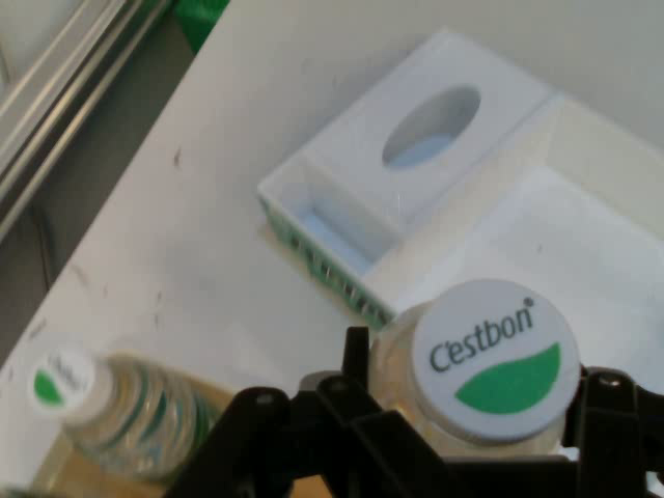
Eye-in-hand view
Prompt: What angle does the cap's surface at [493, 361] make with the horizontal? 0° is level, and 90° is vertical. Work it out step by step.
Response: Normal (right, down, forward): x=-0.01, y=-0.53, z=-0.84
Up: x=-0.15, y=-0.45, z=-0.88
Result: 10°

